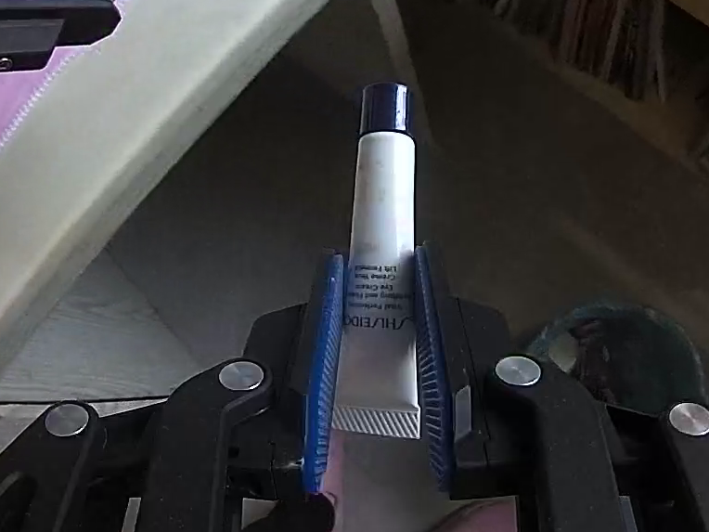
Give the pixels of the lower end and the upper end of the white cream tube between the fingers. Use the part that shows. (377, 437) and (386, 82)
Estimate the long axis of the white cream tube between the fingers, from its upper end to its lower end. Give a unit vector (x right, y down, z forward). (-0.04, 0.99, -0.11)
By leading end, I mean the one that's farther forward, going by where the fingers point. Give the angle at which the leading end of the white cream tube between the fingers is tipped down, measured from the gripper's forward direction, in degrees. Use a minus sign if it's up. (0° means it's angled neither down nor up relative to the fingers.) -55
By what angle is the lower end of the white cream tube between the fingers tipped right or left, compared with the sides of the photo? 2 degrees left
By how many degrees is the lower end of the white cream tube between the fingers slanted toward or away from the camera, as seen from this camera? 7 degrees toward the camera
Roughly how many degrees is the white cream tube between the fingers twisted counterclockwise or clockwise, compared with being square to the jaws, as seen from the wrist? 2 degrees clockwise
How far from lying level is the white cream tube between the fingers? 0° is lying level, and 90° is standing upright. 1 degree
